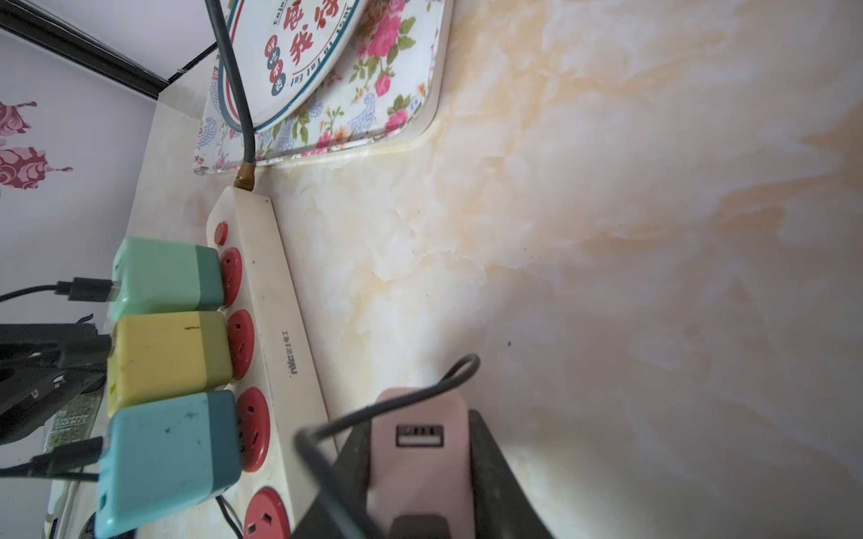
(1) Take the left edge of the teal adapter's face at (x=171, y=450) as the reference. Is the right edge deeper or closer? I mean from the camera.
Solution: deeper
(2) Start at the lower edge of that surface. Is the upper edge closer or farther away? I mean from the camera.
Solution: farther away
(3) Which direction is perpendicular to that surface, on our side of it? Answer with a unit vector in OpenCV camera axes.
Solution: [0.71, -0.56, -0.43]
